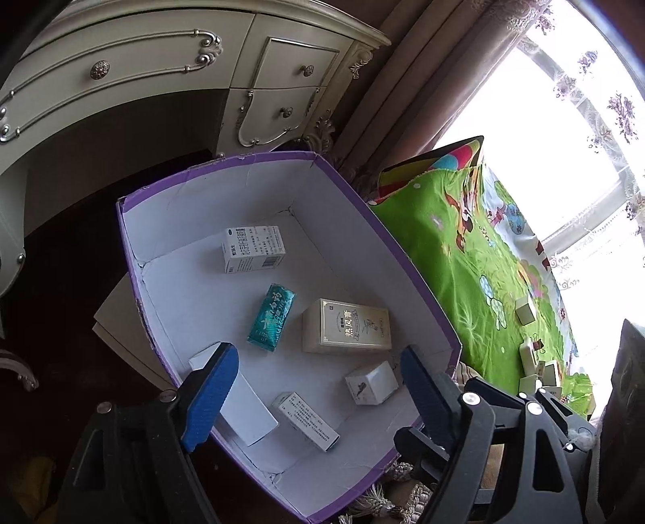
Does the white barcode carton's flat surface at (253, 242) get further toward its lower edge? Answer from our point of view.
no
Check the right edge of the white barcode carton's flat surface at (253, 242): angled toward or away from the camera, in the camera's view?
away
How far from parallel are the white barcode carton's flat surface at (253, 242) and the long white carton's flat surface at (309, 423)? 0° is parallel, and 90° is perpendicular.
2 degrees
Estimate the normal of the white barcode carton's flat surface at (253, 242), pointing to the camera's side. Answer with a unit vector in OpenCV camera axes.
(0.44, -0.45, -0.78)
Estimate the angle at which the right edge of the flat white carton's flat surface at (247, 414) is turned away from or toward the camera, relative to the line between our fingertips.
24 degrees away
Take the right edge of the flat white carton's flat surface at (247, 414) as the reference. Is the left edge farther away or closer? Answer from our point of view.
closer
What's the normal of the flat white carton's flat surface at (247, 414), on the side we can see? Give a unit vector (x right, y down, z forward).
(0.44, -0.52, -0.74)
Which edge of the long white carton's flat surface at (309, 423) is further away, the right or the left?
right
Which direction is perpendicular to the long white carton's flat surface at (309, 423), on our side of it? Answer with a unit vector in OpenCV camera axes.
(0.41, -0.47, -0.78)
